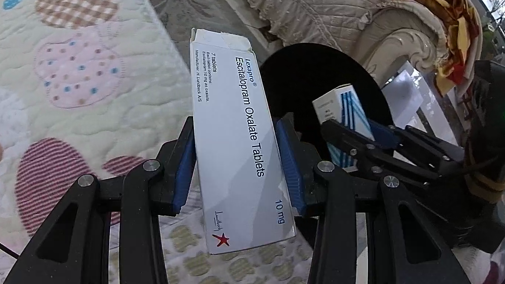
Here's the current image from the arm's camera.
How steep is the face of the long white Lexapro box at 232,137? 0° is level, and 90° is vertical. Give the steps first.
Normal (right, down, forward): (0.38, -0.22, -0.90)
Up: (0.29, -0.21, -0.93)
Result: 5 deg

